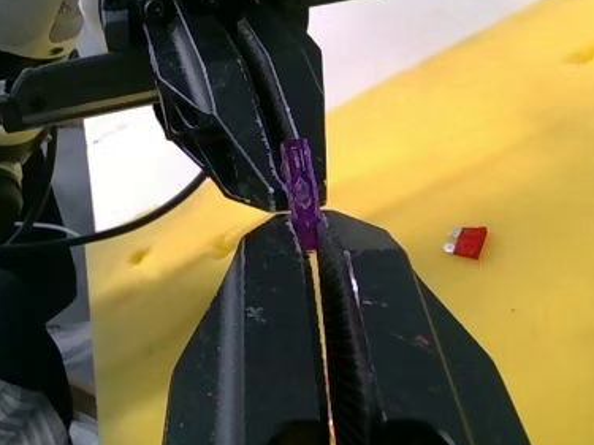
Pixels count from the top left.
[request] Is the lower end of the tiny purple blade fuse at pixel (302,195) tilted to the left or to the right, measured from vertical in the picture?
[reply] right
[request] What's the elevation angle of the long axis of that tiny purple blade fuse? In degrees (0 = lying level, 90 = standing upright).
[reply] 1°
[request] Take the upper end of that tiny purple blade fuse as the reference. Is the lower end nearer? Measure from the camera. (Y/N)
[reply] Y
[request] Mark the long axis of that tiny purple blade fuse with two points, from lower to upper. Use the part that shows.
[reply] (311,251) and (293,139)
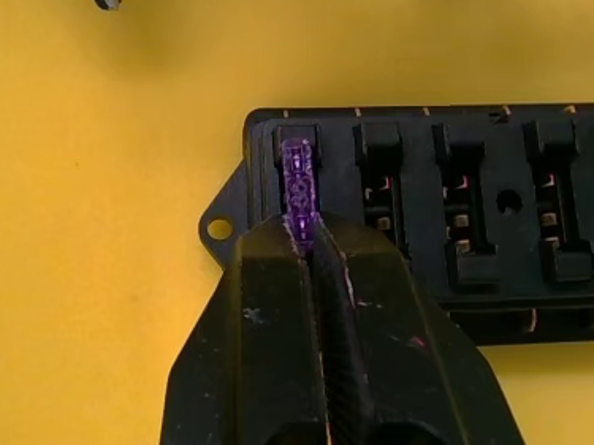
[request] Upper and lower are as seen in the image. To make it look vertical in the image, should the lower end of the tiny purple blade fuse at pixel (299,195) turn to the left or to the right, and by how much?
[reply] turn it left by 4°
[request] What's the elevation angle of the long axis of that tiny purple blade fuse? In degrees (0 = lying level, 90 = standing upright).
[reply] 28°
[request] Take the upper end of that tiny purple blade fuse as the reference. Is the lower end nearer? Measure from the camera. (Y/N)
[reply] Y
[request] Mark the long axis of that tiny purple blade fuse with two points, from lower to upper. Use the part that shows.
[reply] (303,251) and (295,139)
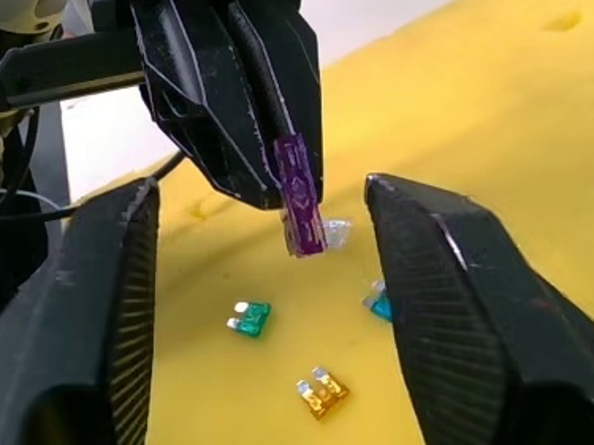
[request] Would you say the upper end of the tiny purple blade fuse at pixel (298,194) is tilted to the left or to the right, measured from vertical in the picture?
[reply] left
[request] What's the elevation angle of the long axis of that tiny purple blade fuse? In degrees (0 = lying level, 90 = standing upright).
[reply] 28°
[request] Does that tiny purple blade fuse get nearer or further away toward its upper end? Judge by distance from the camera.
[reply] further away
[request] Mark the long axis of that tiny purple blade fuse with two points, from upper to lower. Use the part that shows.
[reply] (288,135) and (308,255)
